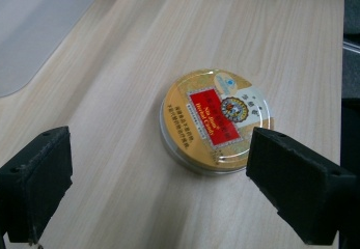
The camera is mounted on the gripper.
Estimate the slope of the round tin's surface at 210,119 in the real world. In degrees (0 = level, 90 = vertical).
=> 0 degrees.
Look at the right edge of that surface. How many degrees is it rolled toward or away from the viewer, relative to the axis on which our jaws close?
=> 2 degrees away.
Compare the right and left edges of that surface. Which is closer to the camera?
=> Left.
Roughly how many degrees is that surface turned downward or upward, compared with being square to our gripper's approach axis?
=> 42 degrees up.
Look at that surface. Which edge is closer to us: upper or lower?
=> Lower.
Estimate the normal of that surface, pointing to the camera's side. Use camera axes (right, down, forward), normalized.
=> [0.20, -0.42, -0.89]
